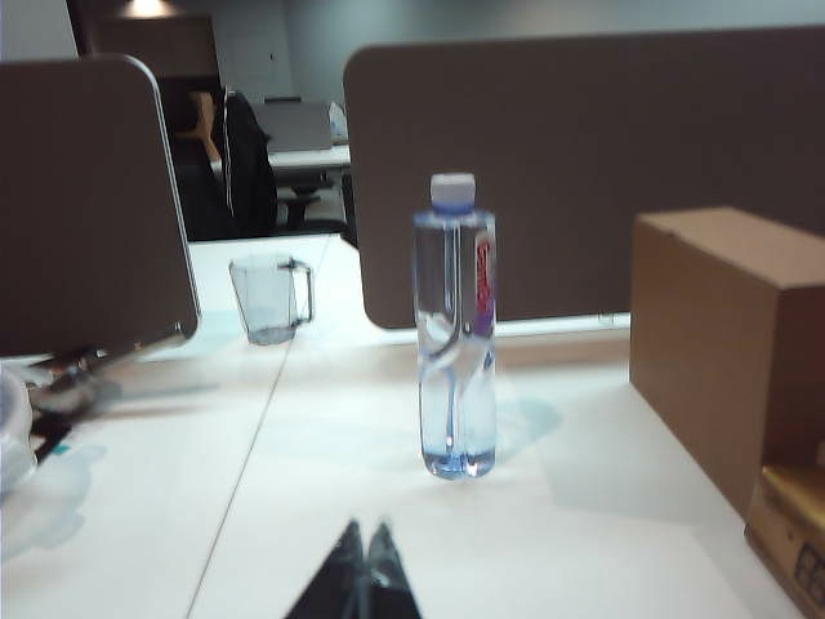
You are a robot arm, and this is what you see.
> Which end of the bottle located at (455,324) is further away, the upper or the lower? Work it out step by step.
Ends: upper (451,174); lower (459,477)
Axis, lower to upper (right, down, forward): (-0.05, -0.94, -0.34)
Result: lower
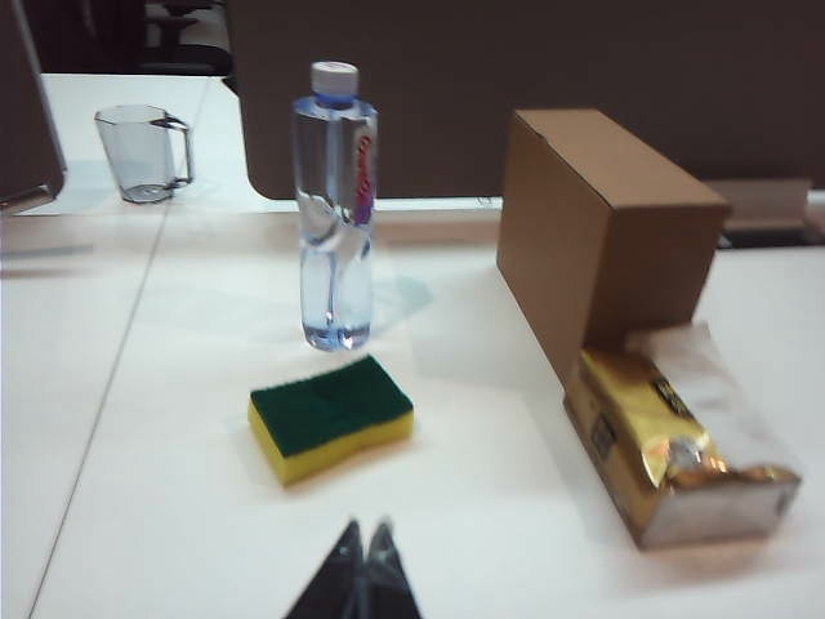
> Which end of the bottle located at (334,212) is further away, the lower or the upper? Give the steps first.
Ends: lower (342,349); upper (325,62)
Axis, upper to lower (right, down, forward): (-0.02, 0.83, 0.56)
Result: lower
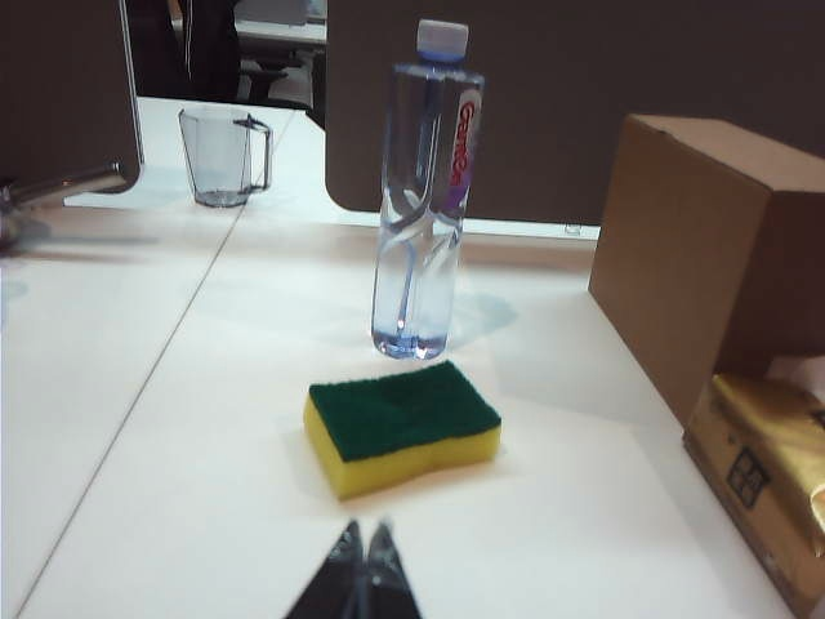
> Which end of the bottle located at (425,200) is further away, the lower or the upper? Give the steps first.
Ends: lower (405,358); upper (448,22)
Axis, upper to lower (right, down, forward): (-0.11, 0.87, 0.49)
Result: lower
